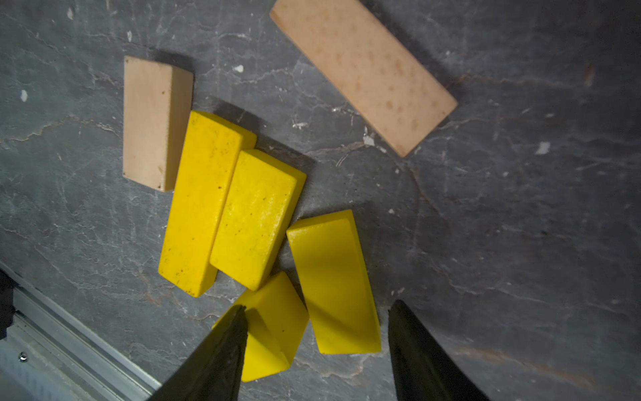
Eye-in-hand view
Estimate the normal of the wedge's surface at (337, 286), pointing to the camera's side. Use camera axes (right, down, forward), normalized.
[-0.22, 0.21, -0.95]
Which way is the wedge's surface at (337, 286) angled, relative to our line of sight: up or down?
Down.
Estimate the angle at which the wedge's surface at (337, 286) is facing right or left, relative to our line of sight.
Left by 11 degrees.
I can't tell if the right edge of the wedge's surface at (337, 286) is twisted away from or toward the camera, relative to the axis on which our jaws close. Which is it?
Toward the camera.
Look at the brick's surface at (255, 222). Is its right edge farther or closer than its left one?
Closer.
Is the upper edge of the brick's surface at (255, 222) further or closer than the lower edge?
Closer.
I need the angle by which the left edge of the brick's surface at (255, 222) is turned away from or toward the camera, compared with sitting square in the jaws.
Away from the camera by 15 degrees.
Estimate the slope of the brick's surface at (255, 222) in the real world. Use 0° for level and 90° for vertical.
1 degree.
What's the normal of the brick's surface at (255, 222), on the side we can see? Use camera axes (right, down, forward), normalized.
[-0.24, 0.23, -0.94]
